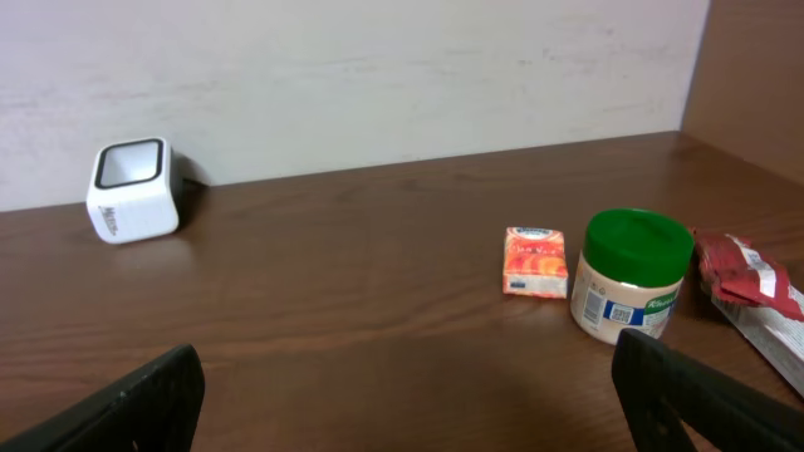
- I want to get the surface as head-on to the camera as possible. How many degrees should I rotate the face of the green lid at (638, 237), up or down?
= Turn it 54 deg down.
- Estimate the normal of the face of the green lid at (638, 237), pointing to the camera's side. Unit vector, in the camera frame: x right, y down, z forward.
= (-0.15, -0.81, -0.57)
